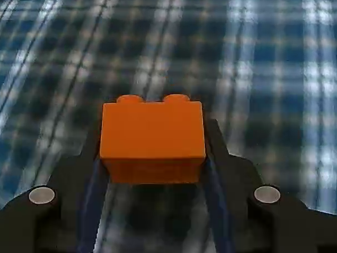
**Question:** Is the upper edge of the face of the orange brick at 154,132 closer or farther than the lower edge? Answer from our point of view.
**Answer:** farther

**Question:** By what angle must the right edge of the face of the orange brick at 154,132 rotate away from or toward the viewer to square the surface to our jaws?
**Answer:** turn it away from the viewer by 2°

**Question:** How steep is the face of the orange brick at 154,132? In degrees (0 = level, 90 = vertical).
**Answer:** 11°

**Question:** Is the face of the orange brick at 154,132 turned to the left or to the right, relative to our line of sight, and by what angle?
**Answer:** to the left by 2°

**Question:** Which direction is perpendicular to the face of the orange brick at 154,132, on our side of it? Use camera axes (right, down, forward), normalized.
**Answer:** x=0.00, y=-0.42, z=-0.91

